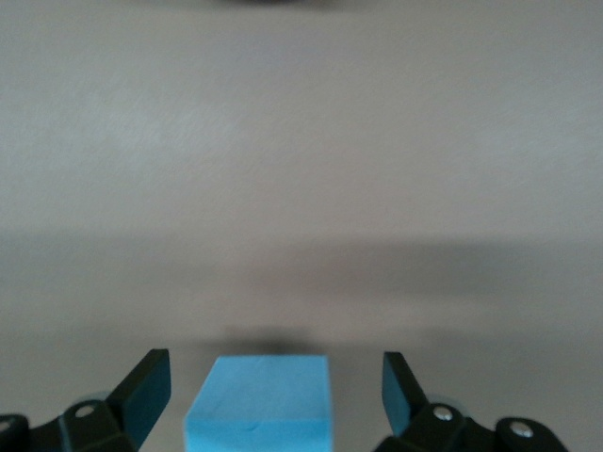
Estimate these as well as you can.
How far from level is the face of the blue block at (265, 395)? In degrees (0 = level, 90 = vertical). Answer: 88°
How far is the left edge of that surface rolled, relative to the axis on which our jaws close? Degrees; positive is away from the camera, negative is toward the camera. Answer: -1
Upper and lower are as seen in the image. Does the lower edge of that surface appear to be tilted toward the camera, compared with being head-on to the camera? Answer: yes
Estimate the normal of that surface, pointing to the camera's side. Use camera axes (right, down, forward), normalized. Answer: x=0.01, y=-0.99, z=-0.12
